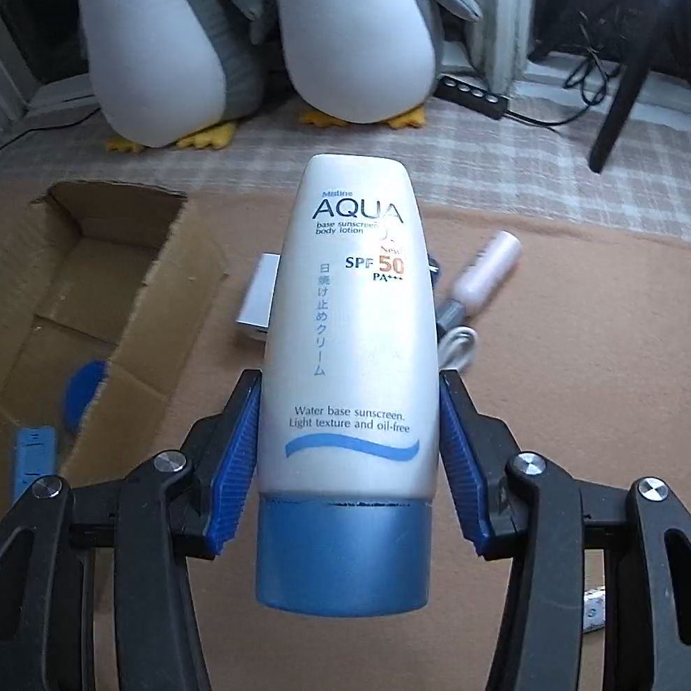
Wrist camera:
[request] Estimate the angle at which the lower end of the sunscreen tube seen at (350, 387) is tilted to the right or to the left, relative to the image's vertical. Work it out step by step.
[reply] Ends: lower (344, 616); upper (356, 155)
Result: Left by 1 degree.
